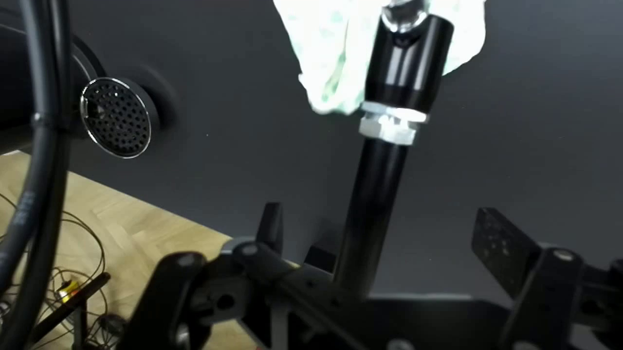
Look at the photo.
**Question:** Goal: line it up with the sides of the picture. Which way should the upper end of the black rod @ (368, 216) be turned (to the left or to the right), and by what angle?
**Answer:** turn it left by 14 degrees

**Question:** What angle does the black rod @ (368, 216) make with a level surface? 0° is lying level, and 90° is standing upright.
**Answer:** 11 degrees

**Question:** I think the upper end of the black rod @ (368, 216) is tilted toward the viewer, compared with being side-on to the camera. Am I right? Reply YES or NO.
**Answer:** YES

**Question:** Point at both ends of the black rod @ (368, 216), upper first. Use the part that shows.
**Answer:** (387, 141) and (349, 294)

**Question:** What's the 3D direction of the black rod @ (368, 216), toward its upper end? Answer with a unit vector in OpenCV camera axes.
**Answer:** x=0.18, y=-0.95, z=-0.27

